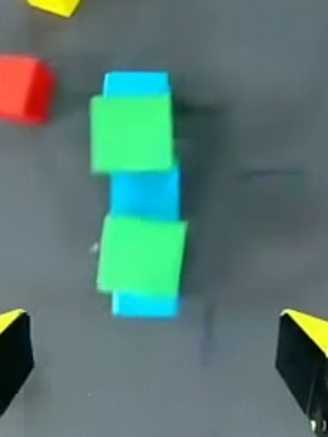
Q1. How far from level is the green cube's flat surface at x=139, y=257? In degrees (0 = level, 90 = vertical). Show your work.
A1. Normal (right, down, forward): x=-0.07, y=0.04, z=-1.00
Up: x=-0.06, y=0.05, z=-1.00
Result: 1°

